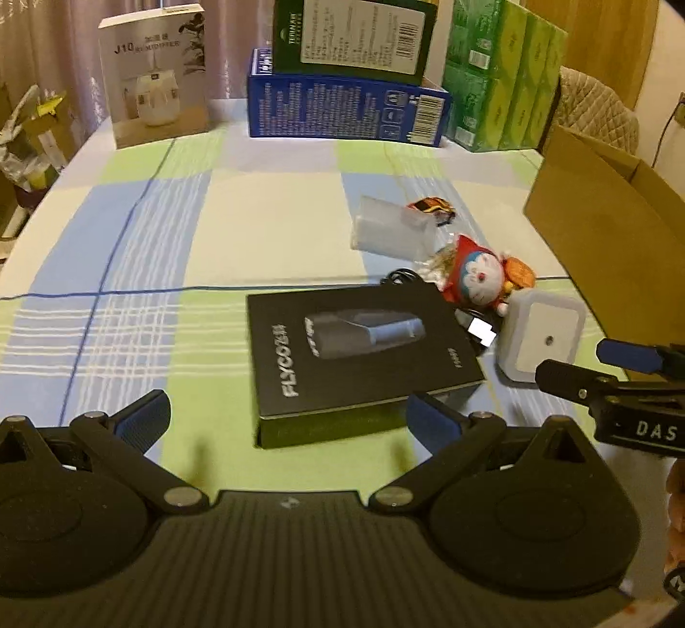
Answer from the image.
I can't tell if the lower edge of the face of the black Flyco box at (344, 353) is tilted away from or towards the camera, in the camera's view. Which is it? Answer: towards the camera
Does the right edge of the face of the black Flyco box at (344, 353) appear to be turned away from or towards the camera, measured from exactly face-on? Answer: away from the camera
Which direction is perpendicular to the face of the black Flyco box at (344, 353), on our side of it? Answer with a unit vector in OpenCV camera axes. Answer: (0.16, -0.63, -0.76)
